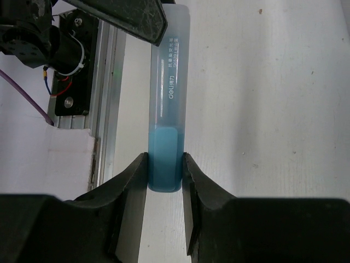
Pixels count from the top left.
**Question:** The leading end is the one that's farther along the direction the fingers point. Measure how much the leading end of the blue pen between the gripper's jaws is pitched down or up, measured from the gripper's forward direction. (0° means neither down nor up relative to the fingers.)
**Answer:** Up by 43°

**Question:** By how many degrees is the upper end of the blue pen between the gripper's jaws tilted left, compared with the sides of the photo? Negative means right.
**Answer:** -4

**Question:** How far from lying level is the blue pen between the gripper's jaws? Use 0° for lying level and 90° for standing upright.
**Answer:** 10°

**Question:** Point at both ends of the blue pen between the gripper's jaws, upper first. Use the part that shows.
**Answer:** (176,4) and (163,192)

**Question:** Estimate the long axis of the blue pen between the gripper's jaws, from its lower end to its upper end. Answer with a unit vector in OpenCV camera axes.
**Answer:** x=0.07, y=-1.00, z=-0.05

